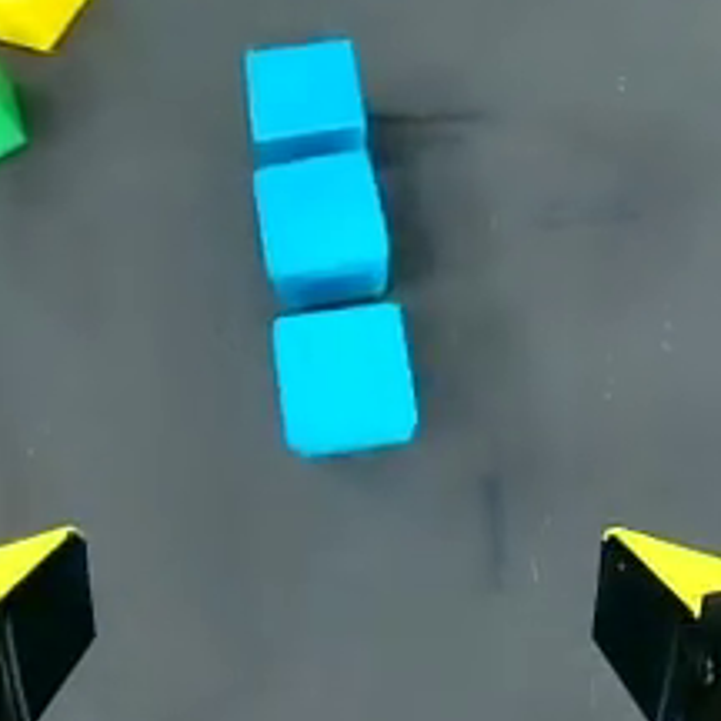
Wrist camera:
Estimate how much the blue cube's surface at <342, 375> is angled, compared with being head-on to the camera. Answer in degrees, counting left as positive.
2
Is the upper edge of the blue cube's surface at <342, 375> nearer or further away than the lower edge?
further away
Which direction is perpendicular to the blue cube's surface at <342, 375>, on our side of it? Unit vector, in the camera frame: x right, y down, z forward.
x=-0.02, y=-0.22, z=-0.98
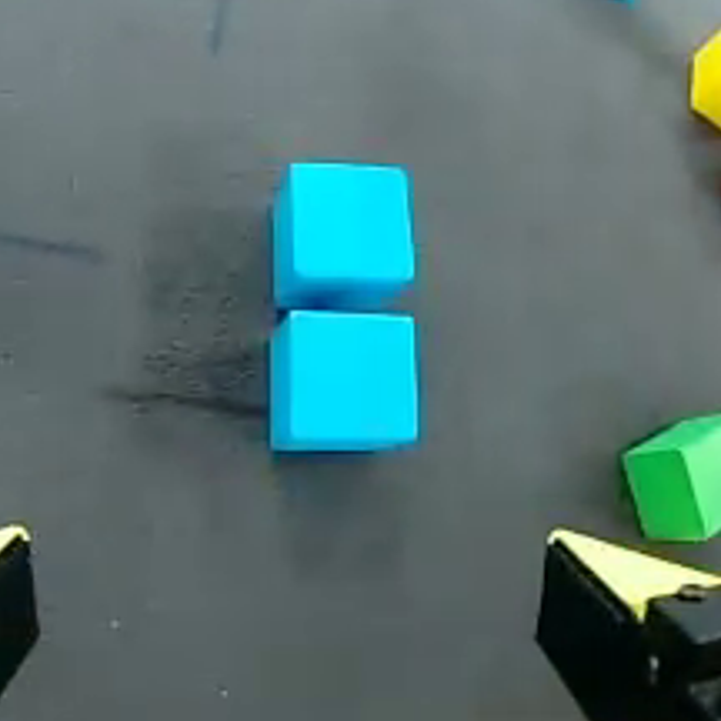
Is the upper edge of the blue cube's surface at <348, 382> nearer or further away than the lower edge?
further away
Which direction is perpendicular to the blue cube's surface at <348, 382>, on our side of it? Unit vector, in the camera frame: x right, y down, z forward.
x=0.28, y=-0.20, z=-0.94
